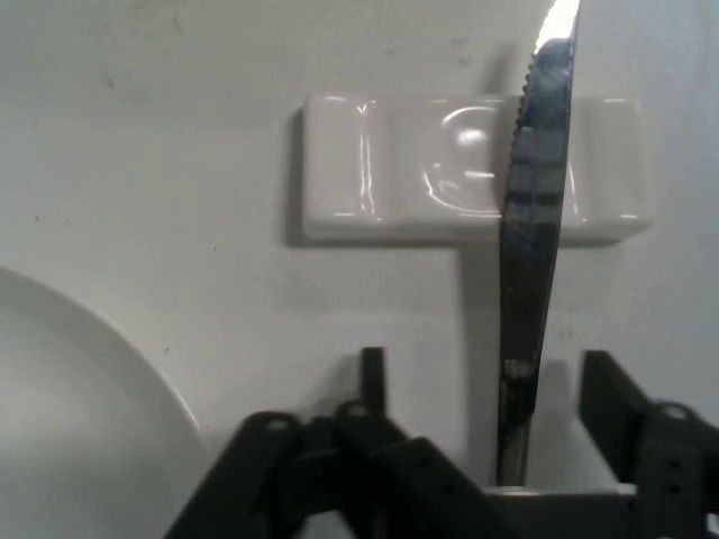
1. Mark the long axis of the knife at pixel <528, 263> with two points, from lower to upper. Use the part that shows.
<509, 485> and <550, 37>
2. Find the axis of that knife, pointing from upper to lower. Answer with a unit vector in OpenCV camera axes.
x=-0.07, y=0.99, z=0.09
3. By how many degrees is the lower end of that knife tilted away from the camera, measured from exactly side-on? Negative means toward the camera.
4
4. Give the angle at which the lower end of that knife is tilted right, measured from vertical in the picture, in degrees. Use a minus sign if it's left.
-5
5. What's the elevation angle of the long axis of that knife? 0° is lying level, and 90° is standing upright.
12°
